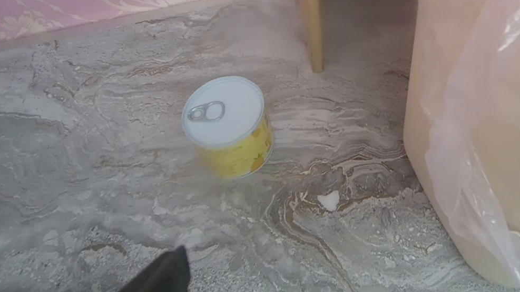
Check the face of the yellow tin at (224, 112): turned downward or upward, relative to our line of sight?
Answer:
Up.
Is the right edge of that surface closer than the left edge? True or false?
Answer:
True.
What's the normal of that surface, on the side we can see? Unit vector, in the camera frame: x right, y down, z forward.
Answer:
(-0.21, -0.46, -0.86)
